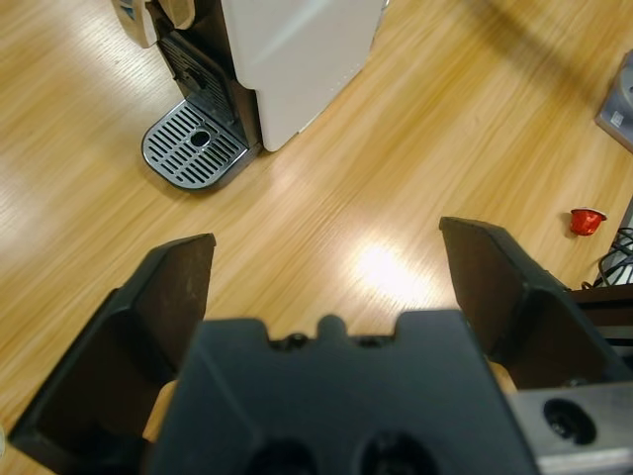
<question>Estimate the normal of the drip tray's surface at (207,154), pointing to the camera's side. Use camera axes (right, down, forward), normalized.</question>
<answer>(0.12, -0.26, -0.96)</answer>
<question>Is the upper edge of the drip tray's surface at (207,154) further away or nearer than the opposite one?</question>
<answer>Further away.</answer>
